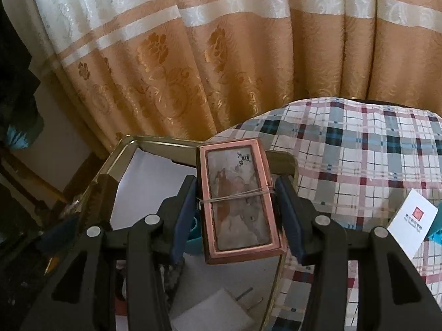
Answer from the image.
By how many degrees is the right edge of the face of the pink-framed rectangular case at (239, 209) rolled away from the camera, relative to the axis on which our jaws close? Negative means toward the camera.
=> -2
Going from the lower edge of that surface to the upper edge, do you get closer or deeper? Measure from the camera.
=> deeper
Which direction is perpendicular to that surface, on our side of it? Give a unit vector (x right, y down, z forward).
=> x=-0.09, y=-0.47, z=-0.88
